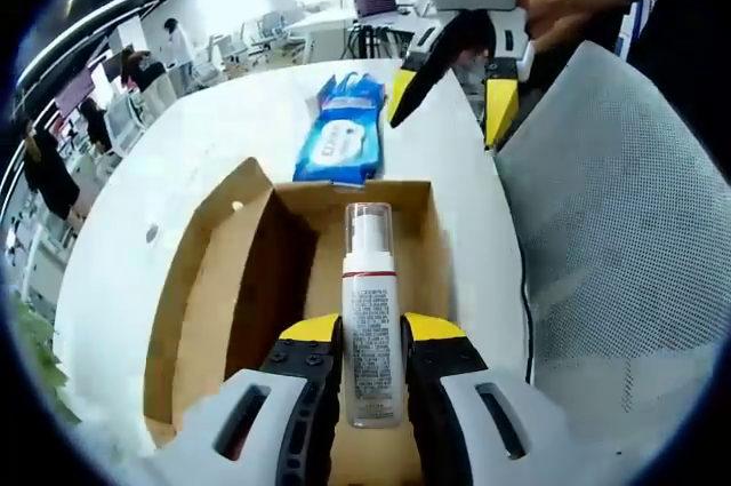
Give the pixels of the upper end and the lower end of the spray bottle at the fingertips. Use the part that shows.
column 369, row 203 and column 375, row 427

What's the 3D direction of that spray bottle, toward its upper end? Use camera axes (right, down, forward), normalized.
x=-0.01, y=-0.93, z=0.36

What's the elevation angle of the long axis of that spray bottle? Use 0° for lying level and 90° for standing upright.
9 degrees

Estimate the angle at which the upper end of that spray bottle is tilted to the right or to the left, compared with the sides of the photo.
2 degrees left

